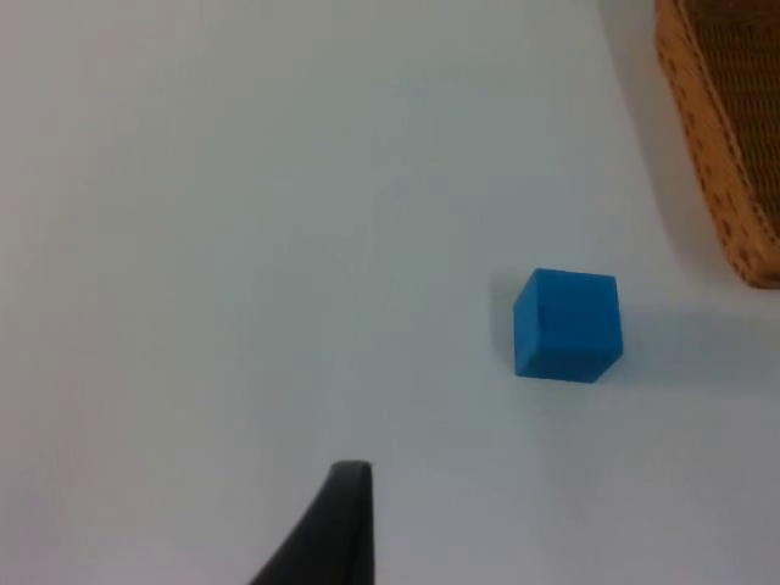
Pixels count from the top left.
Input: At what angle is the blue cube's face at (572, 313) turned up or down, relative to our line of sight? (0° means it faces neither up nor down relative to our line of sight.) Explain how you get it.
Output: Normal (right, down, forward): (0.11, -0.47, -0.87)
Result: Up by 28°.
